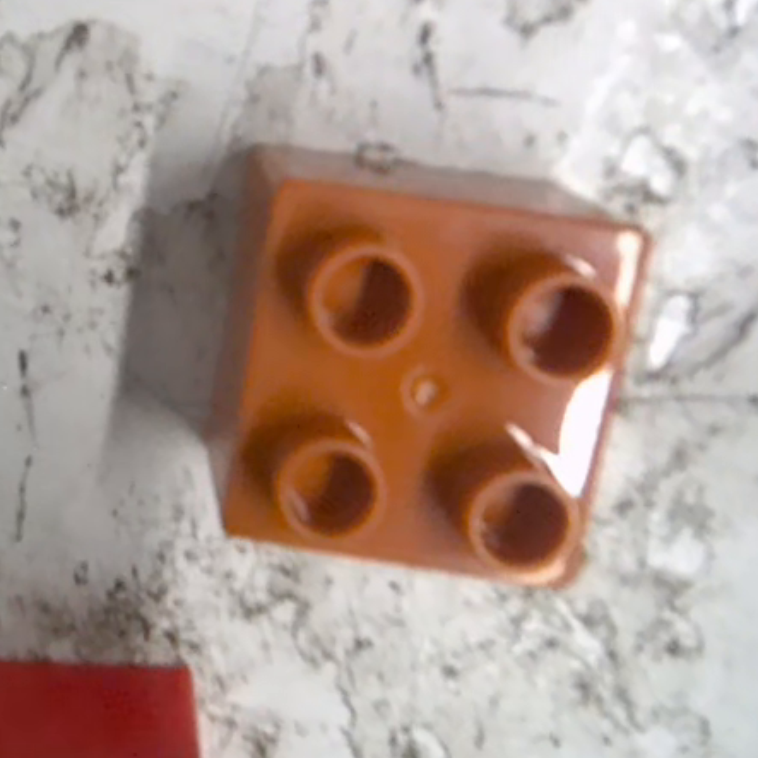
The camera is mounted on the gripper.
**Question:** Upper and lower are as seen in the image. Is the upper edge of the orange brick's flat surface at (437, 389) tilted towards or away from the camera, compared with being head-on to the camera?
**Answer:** Towards the camera

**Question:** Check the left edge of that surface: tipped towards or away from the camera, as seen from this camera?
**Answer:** Towards the camera

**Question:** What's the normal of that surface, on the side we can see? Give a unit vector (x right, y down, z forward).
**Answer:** (0.23, 0.32, -0.92)

